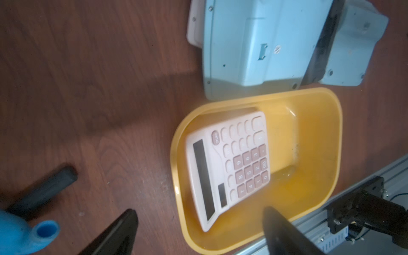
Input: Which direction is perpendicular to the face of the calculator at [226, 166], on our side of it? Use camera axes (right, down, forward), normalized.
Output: (0.46, 0.07, -0.88)
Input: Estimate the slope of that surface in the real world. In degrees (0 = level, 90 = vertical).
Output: 8 degrees
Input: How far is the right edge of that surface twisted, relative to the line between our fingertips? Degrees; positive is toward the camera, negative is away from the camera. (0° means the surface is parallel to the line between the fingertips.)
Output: -26
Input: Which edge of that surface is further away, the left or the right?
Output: right
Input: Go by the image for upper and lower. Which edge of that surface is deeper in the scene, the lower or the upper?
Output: lower
